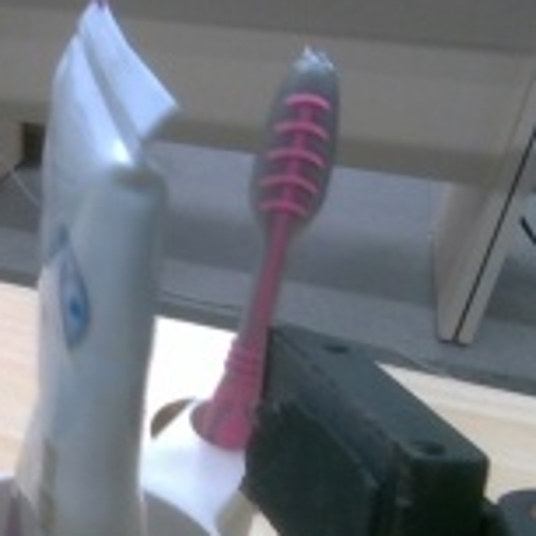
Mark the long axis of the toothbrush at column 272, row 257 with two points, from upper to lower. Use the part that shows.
column 323, row 52 and column 224, row 447

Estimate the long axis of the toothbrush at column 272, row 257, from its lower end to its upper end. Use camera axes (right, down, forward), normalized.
[0.18, -0.81, -0.56]

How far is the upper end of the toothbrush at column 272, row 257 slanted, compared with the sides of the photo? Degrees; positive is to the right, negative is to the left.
14

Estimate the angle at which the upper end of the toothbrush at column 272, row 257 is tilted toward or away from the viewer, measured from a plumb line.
6° toward.

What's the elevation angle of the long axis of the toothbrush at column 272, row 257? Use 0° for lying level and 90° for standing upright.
83°.

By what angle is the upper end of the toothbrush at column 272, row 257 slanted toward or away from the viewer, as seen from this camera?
35° toward.

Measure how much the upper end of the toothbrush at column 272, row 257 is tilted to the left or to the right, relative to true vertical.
2° right.

